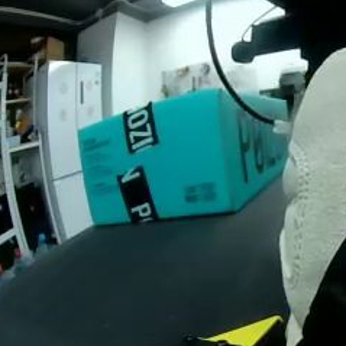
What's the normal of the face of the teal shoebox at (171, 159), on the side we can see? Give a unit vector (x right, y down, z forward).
(-0.52, 0.21, -0.83)
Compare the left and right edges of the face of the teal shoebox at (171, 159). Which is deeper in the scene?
the left edge
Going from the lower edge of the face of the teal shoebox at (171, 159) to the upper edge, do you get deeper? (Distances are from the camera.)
no
